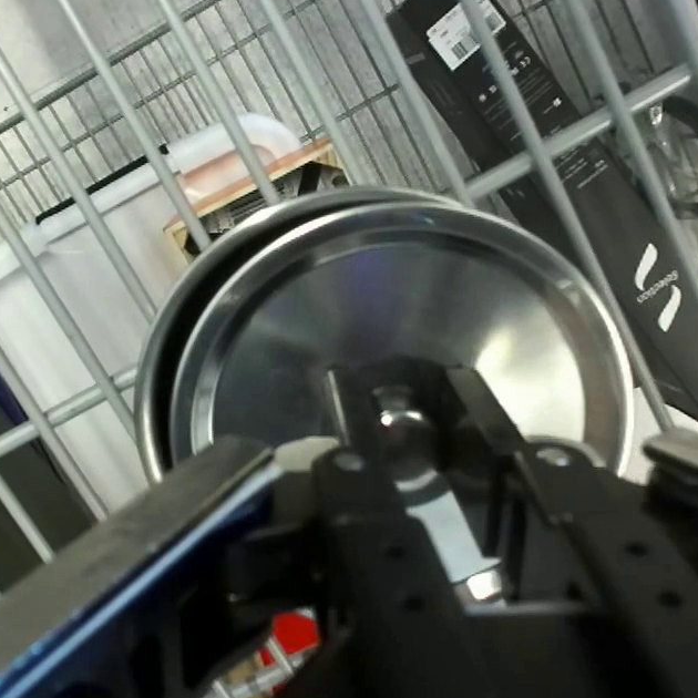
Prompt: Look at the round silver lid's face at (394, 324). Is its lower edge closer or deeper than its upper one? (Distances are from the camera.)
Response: Deeper.

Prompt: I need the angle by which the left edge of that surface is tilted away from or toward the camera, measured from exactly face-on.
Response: 8 degrees toward the camera.

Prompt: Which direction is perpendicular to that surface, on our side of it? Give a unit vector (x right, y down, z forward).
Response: [0.08, 0.21, -0.97]

